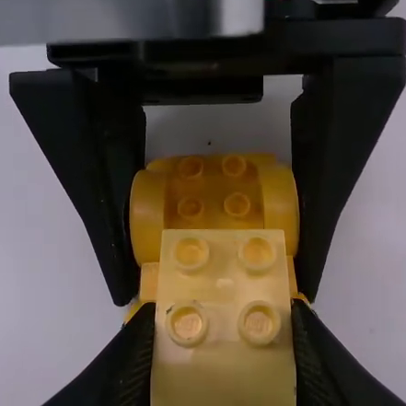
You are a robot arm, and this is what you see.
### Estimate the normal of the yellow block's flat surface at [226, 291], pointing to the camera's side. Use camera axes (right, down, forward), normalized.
(-0.04, -0.41, -0.91)

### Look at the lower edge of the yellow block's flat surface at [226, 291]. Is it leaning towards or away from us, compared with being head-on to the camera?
towards

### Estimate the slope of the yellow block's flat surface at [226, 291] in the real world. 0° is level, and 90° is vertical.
2°

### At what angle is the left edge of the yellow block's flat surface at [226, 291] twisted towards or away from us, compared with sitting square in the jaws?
towards by 1°

